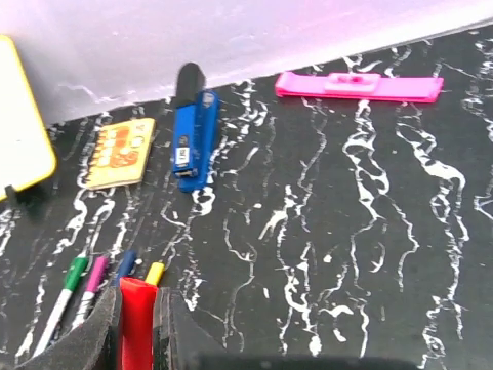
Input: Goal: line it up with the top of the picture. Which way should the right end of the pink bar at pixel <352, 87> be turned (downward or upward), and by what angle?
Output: turn it upward by 2°
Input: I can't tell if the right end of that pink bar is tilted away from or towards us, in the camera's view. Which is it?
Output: towards us
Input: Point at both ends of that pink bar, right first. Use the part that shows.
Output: <440, 90> and <275, 84>
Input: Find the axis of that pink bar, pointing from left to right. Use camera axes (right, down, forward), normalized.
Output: x=0.90, y=0.18, z=-0.40
